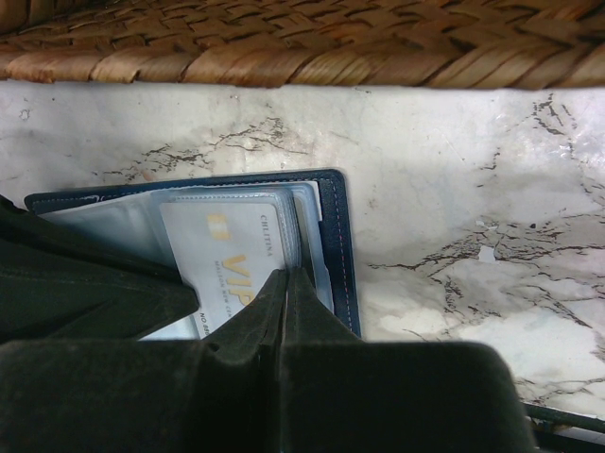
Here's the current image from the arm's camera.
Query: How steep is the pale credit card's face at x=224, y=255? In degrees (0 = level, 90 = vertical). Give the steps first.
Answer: Normal (right, down, forward): [-0.37, 0.44, -0.82]
Up: [-0.29, 0.45, -0.84]
Result: 5°
